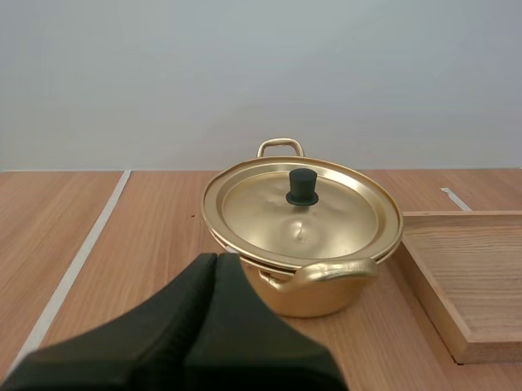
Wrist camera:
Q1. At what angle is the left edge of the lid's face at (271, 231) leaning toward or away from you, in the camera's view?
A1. Toward by 4°

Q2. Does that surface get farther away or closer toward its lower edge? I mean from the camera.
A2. Closer

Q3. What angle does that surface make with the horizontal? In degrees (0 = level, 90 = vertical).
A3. 0°

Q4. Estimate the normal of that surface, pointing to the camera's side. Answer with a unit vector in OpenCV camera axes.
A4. x=0.03, y=-0.84, z=-0.53

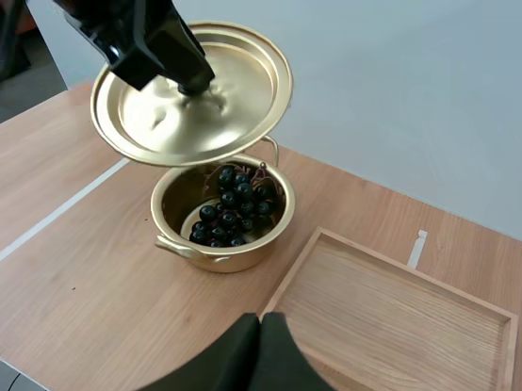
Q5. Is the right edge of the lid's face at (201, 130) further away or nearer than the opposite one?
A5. Nearer

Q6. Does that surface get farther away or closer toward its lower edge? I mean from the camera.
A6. Closer

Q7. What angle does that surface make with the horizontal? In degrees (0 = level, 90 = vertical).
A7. 13°

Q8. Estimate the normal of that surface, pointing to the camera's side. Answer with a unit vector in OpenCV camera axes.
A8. x=-0.09, y=-0.54, z=-0.84

